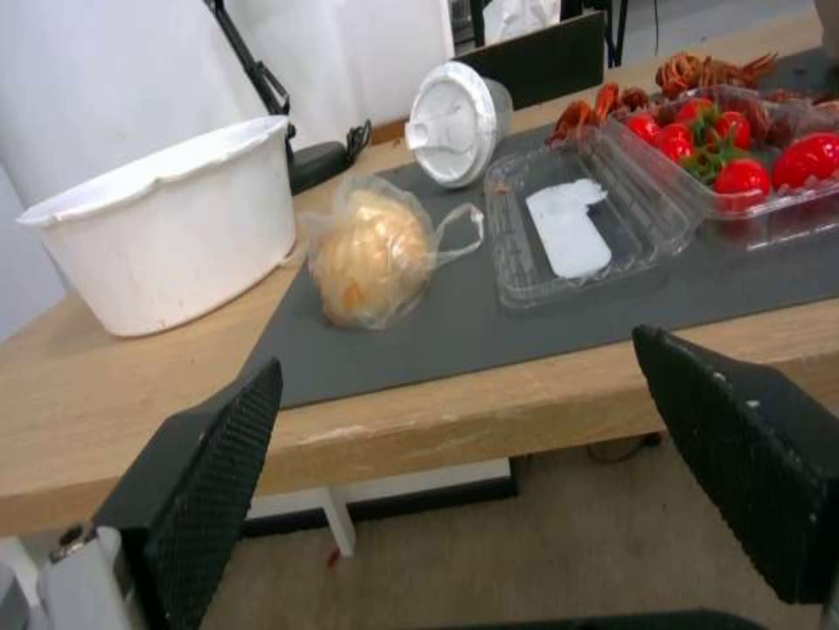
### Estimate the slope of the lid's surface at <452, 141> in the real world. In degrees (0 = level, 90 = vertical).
84°

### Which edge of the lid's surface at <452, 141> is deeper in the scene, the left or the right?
the left edge

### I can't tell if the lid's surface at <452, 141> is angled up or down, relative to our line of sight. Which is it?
down

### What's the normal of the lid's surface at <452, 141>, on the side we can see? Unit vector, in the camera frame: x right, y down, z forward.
[-0.42, 0.41, -0.81]

